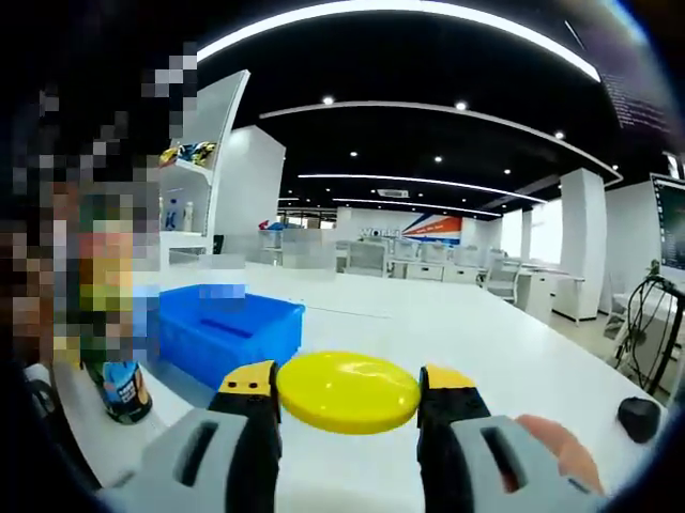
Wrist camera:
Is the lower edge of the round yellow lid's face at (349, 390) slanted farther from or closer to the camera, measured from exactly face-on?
closer

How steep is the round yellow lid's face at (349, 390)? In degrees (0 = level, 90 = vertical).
2°

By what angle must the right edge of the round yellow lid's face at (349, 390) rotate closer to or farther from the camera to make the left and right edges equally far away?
turn it 5° closer to the camera

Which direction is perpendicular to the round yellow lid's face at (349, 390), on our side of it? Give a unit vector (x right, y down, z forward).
x=0.06, y=-0.99, z=-0.12

